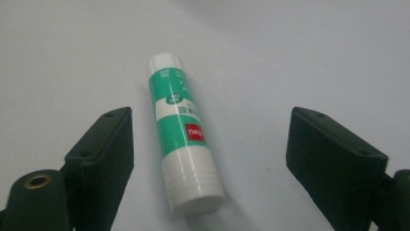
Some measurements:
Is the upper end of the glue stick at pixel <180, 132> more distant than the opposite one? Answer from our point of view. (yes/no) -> Yes.
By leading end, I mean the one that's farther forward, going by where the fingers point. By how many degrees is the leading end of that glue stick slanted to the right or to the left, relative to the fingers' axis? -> Left by 14°.
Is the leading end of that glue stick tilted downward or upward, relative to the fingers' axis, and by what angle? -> Up by 35°.
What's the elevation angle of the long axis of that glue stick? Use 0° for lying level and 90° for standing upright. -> 3°.
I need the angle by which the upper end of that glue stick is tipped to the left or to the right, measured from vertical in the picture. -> Left by 13°.
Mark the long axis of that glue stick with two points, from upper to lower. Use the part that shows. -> <162, 53> and <199, 214>
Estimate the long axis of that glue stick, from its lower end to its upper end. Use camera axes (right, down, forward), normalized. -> x=-0.24, y=-0.80, z=0.54
